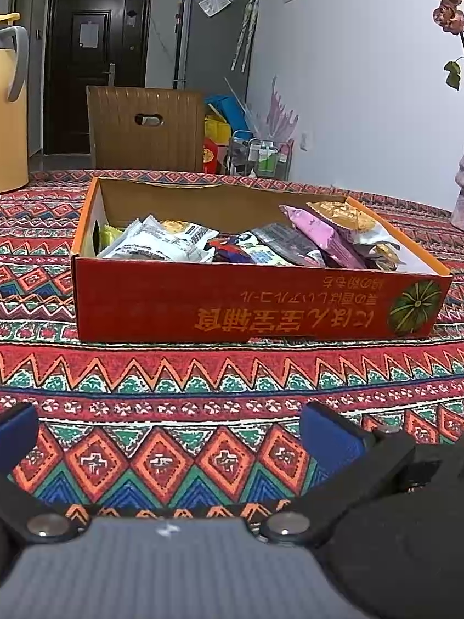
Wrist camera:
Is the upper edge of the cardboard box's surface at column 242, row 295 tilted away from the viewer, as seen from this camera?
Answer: No.
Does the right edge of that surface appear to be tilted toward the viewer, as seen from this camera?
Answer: No.
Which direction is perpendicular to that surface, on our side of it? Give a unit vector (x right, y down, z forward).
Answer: x=0.21, y=0.58, z=-0.79
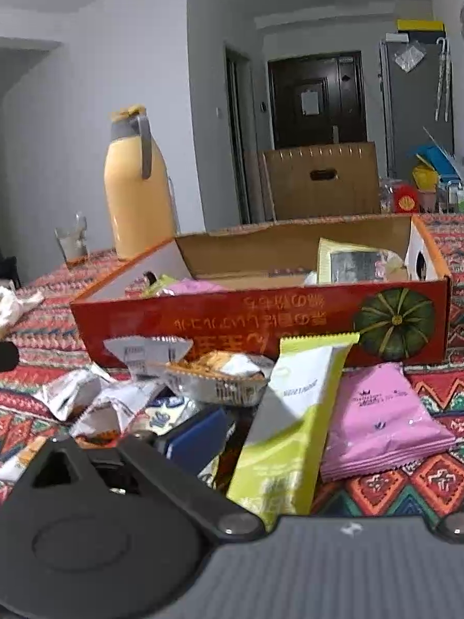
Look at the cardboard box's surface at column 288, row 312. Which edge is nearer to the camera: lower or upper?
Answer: Upper.
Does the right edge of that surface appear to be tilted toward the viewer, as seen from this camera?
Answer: Yes.
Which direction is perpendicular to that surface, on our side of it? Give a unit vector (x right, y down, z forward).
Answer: x=-0.31, y=0.46, z=-0.83
